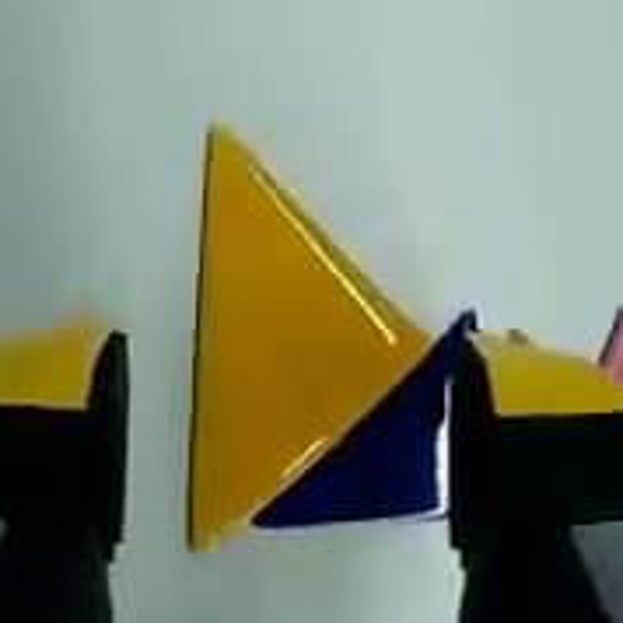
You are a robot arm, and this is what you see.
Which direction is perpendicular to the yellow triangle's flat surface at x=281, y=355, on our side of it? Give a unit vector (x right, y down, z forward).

(0.17, -0.02, -0.99)

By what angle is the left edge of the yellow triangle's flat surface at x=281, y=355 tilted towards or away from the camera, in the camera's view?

Towards the camera by 8°

